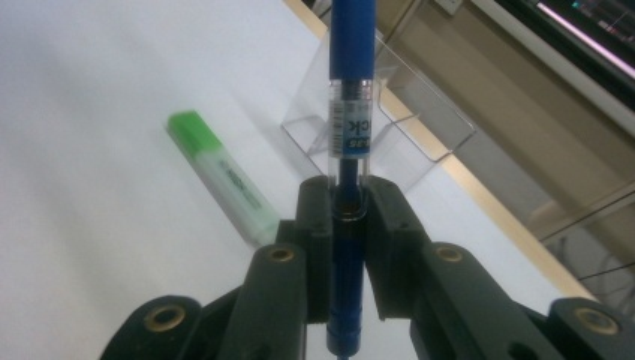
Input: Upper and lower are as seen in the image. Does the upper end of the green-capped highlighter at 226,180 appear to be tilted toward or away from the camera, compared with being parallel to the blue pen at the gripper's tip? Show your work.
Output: Ends: upper 175,113; lower 273,242
Axis, lower to upper (right, down, forward): x=-0.63, y=-0.74, z=0.25
Other ends: upper 354,0; lower 344,358
Other axis, lower to upper: x=0.00, y=-0.97, z=-0.24
Result: away from the camera
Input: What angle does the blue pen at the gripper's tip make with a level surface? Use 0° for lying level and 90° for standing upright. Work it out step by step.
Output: Ends: upper 354,0; lower 344,358
Axis, lower to upper (right, down, forward): x=0.00, y=-0.97, z=-0.24
Up: x=0.44, y=-0.60, z=-0.67
Result: 48 degrees
